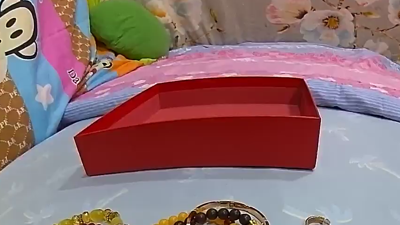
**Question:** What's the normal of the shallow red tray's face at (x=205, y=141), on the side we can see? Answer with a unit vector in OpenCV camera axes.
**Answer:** x=-0.23, y=0.30, z=-0.92

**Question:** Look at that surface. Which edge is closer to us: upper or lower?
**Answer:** The upper edge

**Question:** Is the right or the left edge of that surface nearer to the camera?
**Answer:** The right edge

